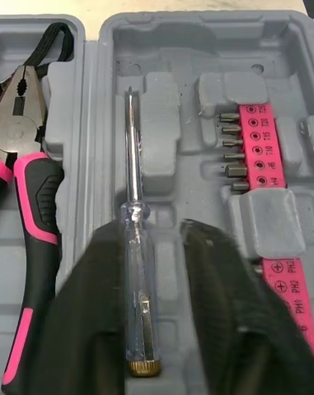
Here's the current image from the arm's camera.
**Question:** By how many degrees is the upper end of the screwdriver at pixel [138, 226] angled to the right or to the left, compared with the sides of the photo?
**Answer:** 4° left

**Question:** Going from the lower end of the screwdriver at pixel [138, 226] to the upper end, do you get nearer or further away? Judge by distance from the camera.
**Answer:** further away

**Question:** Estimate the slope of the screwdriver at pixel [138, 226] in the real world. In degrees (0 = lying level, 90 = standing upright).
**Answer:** 0°

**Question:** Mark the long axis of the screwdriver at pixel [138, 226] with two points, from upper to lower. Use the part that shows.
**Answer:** [129, 87] and [148, 376]

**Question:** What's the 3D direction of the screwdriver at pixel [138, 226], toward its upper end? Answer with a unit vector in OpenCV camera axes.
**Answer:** [-0.08, -0.93, 0.35]

